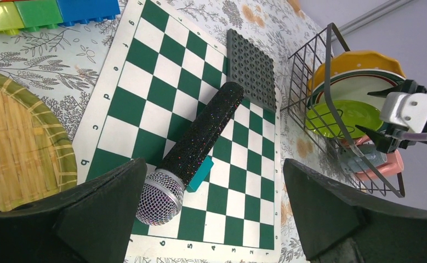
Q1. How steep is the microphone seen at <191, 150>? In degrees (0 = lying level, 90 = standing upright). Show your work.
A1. Ends: upper <236, 83>; lower <143, 223>
Axis, lower to upper (right, down, forward): x=0.39, y=-0.62, z=0.68
Up: x=0.66, y=-0.25, z=-0.71
Result: 4 deg.

